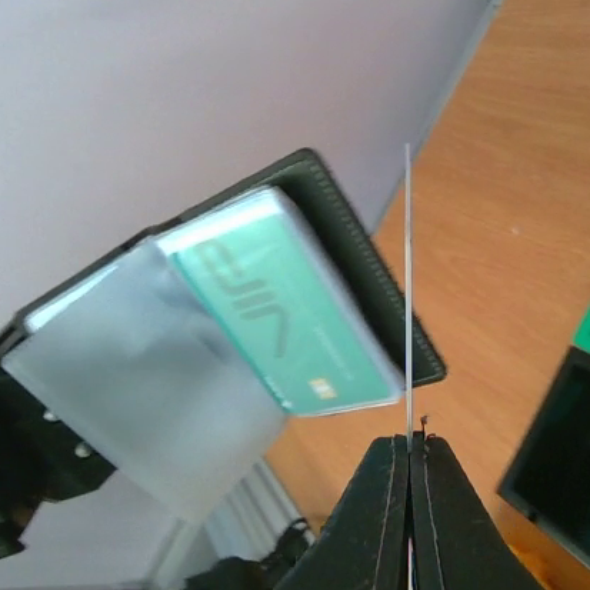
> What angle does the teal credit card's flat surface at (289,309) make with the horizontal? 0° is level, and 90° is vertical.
56 degrees
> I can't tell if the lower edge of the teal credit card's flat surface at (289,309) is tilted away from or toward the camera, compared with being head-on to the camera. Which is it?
away from the camera
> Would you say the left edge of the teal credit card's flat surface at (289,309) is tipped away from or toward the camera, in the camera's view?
away from the camera
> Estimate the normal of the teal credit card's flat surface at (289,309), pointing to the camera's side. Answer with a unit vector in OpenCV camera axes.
(-0.45, 0.54, -0.71)
